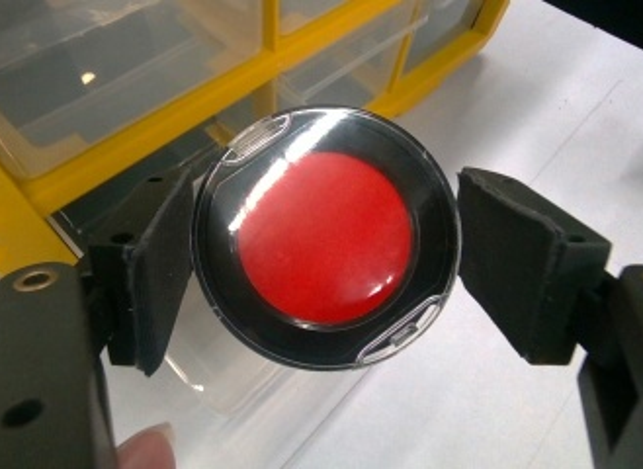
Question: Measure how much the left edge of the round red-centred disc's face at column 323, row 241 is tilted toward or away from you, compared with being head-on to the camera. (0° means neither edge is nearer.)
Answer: toward by 5 deg

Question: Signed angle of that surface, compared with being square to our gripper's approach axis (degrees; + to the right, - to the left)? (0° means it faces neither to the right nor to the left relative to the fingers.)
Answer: 1

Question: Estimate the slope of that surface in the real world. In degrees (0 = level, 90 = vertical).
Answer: 20 deg

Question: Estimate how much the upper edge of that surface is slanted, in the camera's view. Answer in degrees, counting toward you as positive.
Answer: -9

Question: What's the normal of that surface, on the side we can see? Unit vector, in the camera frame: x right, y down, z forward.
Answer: x=0.07, y=-0.18, z=-0.98

